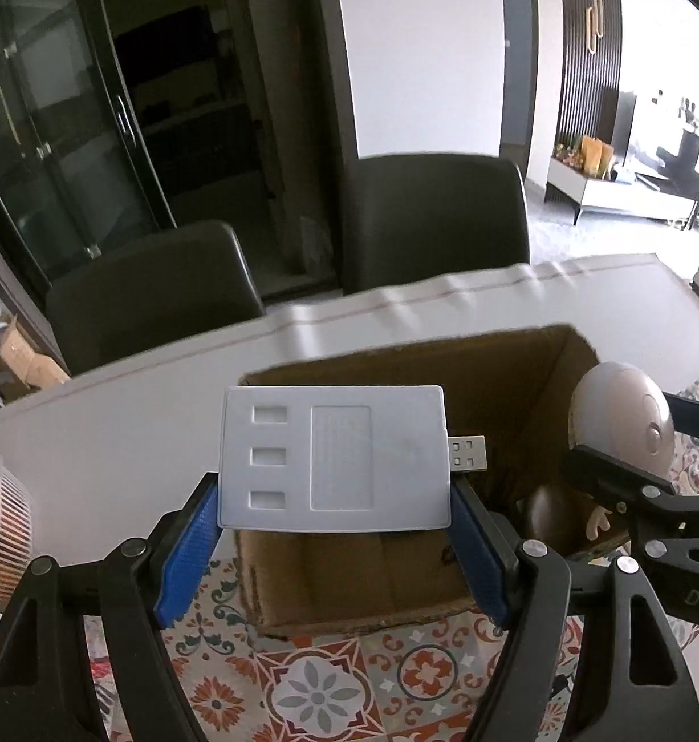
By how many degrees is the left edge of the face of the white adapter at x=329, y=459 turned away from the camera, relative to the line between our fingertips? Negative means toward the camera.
2
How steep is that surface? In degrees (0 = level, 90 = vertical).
17 degrees.
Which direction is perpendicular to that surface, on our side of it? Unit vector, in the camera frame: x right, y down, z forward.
(0.02, -0.38, -0.93)
